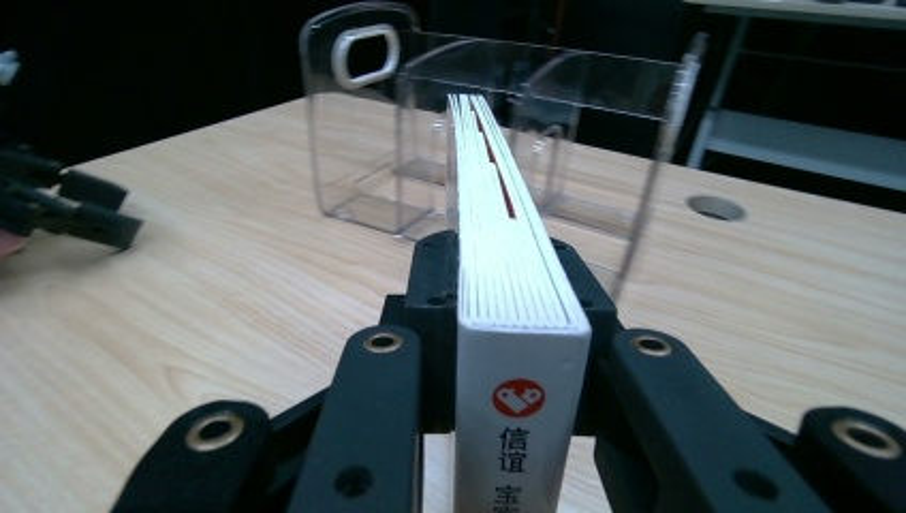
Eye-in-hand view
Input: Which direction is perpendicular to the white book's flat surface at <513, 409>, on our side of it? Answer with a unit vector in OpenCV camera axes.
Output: x=0.03, y=0.39, z=-0.92
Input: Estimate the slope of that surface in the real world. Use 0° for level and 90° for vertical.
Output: 79°
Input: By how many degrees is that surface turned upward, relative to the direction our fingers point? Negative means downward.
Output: -5
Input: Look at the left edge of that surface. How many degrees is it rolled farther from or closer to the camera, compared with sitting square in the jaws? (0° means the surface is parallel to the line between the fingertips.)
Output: closer by 1°
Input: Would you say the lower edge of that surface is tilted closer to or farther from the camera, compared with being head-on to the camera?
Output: farther
